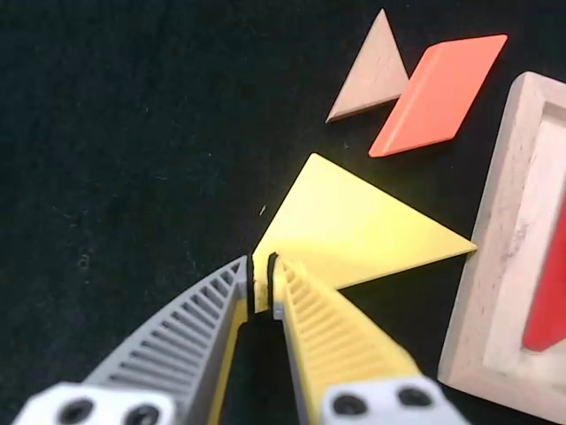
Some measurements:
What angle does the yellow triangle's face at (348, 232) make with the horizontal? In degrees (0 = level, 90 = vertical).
5 deg
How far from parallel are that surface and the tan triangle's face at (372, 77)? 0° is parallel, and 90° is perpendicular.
3 deg
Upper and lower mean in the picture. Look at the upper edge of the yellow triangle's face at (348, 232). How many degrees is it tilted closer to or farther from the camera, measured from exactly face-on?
Farther by 5 deg
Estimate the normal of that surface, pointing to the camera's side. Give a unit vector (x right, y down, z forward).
x=-0.01, y=-0.13, z=-0.99
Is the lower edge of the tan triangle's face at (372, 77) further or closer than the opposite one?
Closer
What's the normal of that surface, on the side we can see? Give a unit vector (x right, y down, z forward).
x=0.04, y=-0.11, z=-0.99
